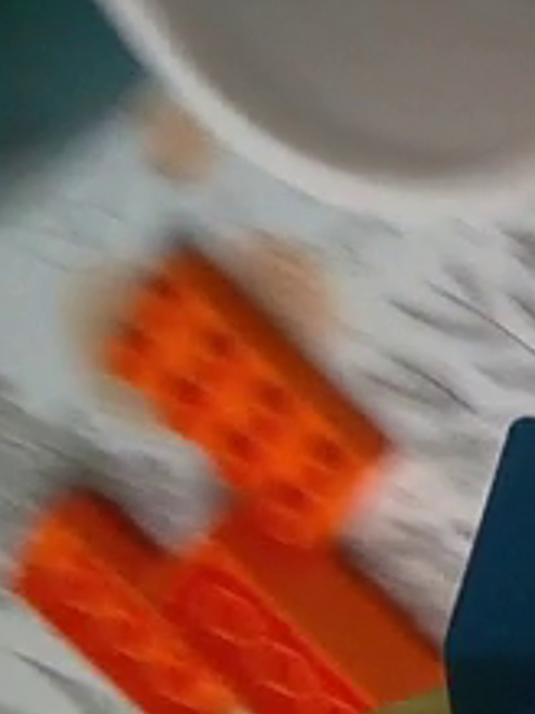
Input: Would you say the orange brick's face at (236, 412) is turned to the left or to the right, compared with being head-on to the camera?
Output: left
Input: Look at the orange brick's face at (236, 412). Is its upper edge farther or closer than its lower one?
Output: closer
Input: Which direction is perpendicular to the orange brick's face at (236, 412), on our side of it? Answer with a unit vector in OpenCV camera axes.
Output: x=-0.59, y=0.33, z=-0.74
